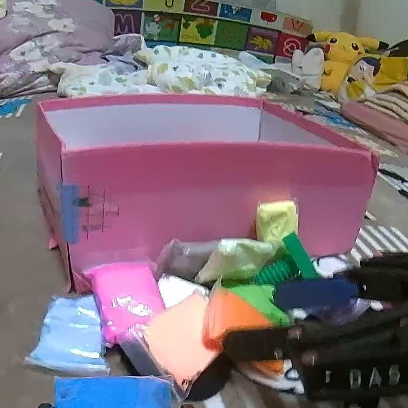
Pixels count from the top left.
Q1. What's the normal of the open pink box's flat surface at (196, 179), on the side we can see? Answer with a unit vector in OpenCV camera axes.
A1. [0.43, 0.42, -0.80]

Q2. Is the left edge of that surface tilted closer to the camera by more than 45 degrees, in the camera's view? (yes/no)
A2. No.

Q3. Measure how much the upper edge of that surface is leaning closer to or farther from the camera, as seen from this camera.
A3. 23 degrees closer.

